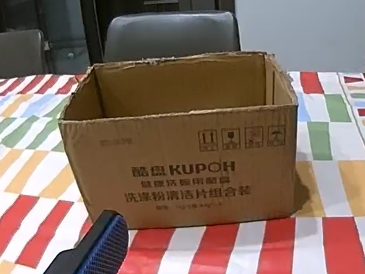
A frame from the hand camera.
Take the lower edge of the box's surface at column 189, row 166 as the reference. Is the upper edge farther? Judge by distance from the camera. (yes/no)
No
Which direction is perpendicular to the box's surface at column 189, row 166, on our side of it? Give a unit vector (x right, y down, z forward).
x=-0.04, y=0.56, z=-0.82
